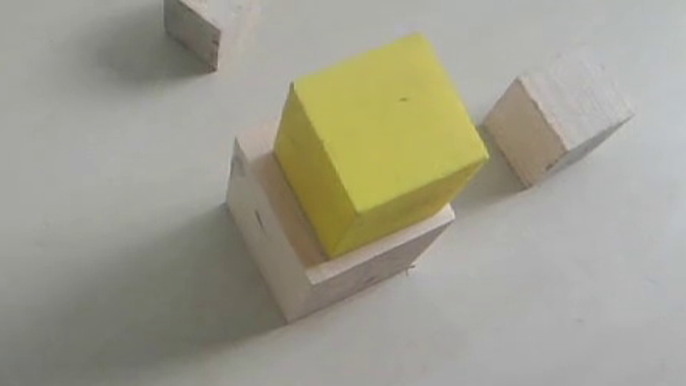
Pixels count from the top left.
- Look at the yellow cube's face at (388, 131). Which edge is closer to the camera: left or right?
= Left.
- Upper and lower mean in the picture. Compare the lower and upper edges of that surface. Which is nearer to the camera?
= Lower.
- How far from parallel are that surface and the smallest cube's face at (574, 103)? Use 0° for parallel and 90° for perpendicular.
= 2 degrees.
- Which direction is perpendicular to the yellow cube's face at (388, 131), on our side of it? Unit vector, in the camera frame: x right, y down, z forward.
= [0.21, -0.40, -0.89]
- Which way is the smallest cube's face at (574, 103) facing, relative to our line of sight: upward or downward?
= Up.
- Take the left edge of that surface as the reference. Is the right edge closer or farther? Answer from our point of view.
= Farther.
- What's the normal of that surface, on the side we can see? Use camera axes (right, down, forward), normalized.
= [0.23, -0.41, -0.88]
